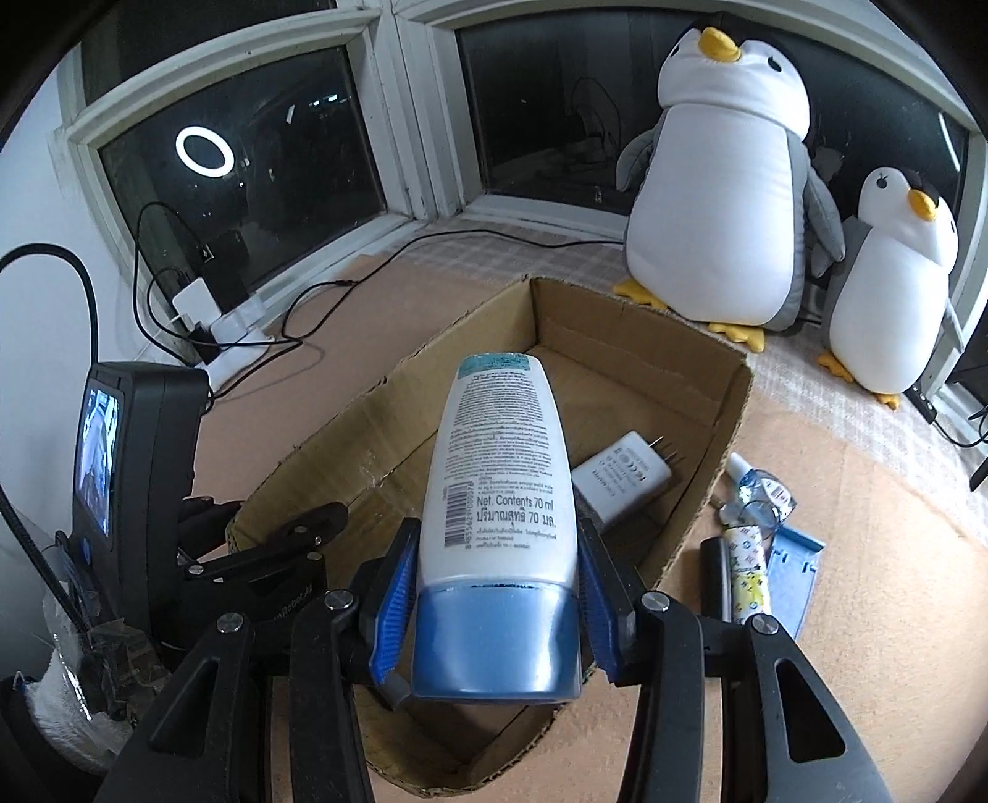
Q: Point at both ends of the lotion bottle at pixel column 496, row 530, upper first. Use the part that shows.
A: column 504, row 353 and column 488, row 705
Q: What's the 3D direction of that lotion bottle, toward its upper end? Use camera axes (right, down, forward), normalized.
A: (0.04, -0.72, 0.69)
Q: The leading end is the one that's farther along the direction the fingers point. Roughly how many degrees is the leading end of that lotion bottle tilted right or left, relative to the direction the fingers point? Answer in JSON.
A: {"direction": "right", "degrees": 3}
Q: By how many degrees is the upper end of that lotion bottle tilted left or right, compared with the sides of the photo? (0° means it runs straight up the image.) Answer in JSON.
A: {"direction": "right", "degrees": 2}
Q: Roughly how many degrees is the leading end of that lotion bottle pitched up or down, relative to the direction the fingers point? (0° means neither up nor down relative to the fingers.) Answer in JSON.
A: {"direction": "up", "degrees": 35}
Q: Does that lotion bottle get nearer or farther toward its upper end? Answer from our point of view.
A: Farther.
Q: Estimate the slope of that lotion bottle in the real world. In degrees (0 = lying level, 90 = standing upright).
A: 1 degree.
